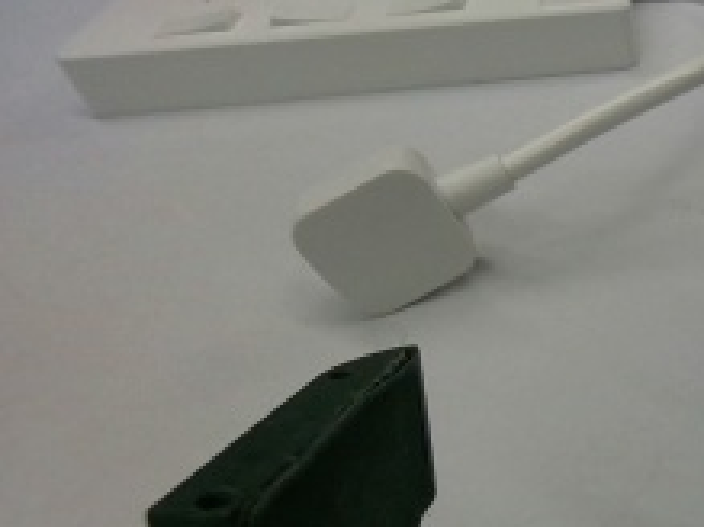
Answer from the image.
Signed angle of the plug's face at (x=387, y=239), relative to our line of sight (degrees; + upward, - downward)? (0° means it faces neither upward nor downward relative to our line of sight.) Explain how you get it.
Normal (right, down, forward): x=-0.01, y=0.54, z=-0.84
Result: -31

